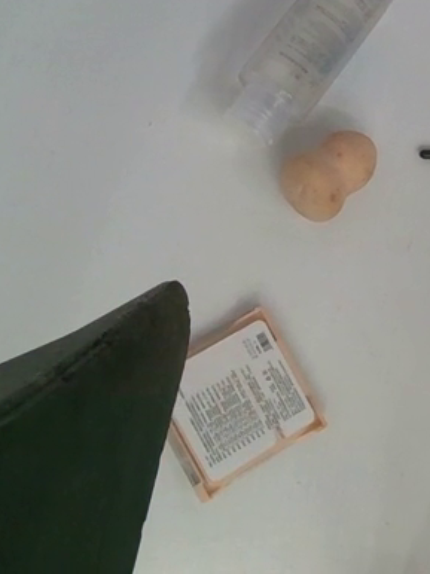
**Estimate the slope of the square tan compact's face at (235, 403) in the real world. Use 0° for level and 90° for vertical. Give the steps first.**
Normal (right, down, forward): x=0.03, y=-0.04, z=-1.00
Up: x=0.03, y=-0.05, z=-1.00
Result: 1°

